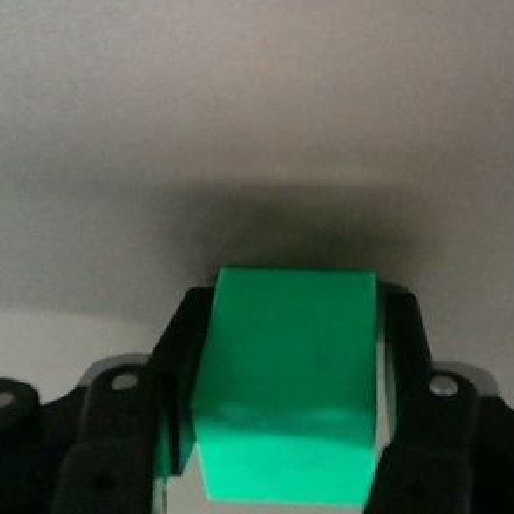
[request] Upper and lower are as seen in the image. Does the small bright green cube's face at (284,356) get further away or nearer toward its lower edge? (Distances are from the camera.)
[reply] nearer
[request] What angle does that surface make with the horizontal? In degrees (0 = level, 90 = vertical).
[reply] 81 degrees
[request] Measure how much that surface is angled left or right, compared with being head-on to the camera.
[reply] 3 degrees left
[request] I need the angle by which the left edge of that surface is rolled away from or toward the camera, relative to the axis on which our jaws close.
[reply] 2 degrees toward
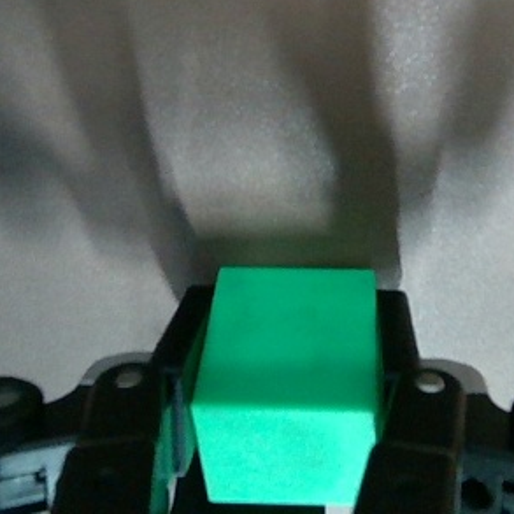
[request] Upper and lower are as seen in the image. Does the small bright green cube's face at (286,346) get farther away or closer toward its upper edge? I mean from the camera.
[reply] farther away
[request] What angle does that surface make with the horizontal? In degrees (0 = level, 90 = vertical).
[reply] 90 degrees
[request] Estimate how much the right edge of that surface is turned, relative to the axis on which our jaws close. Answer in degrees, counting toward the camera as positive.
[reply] -3
